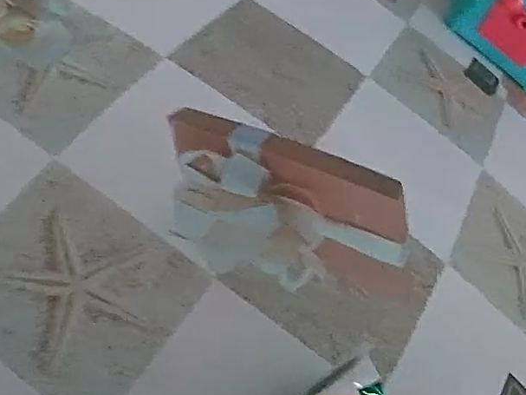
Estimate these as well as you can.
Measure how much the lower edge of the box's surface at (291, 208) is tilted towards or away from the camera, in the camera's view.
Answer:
29 degrees towards
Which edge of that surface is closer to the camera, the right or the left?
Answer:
Left
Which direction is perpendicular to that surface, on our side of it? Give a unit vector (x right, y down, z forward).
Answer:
x=0.31, y=-0.48, z=-0.82
